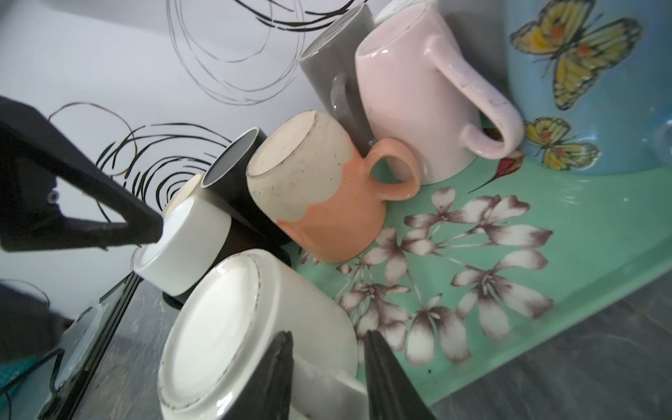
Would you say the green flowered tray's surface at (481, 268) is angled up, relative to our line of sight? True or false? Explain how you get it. Normal (right, down, forward): [-0.52, -0.59, -0.61]
Result: True.
